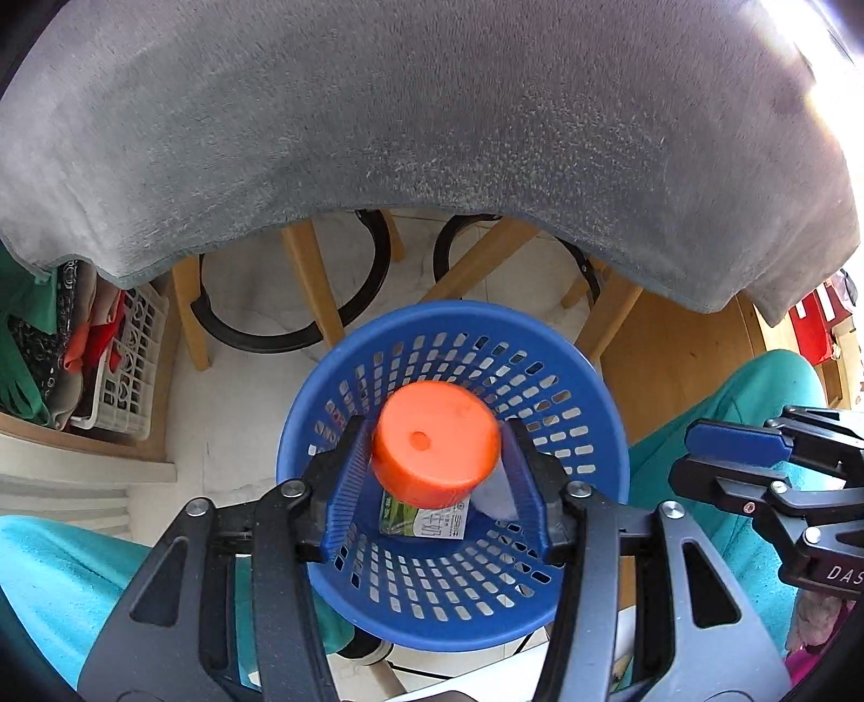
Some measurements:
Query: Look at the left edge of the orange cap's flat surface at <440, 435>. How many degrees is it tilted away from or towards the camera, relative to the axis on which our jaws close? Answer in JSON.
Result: {"direction": "towards", "degrees": 6}
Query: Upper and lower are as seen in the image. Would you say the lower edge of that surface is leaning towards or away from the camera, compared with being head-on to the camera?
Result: Towards
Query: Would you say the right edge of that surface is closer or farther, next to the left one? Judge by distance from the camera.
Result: Farther
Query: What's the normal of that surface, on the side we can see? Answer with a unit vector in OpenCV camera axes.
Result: (0.11, -0.59, -0.80)
